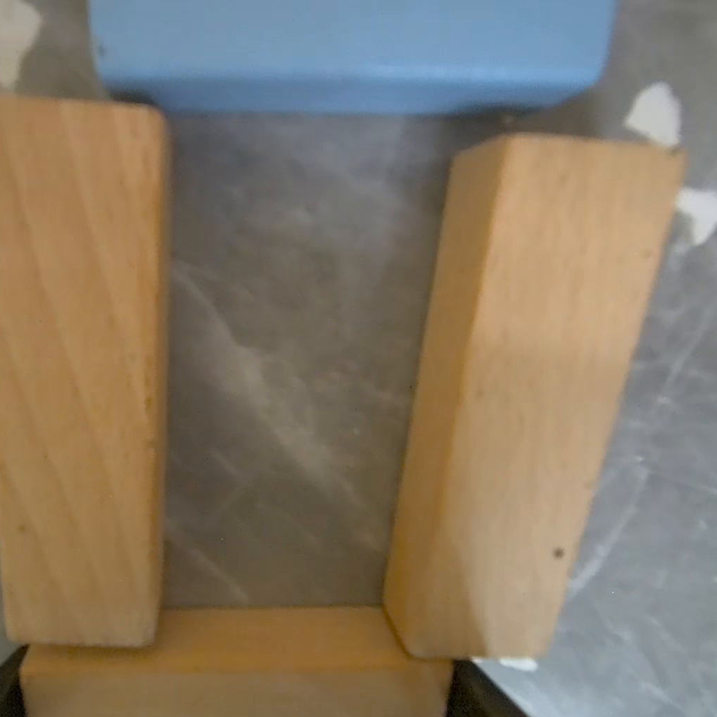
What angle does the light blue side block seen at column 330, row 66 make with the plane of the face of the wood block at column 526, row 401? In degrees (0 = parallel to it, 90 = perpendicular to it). 2 degrees
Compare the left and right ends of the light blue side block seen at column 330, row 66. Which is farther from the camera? right
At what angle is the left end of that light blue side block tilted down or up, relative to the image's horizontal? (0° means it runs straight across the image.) 0 degrees
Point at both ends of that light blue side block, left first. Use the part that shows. column 96, row 68 and column 604, row 65
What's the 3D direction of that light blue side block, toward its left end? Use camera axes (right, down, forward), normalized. x=-0.97, y=-0.01, z=-0.25
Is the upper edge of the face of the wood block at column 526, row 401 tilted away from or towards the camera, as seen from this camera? towards
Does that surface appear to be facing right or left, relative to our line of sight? right
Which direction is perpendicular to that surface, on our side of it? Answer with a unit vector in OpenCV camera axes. x=0.27, y=0.18, z=-0.95
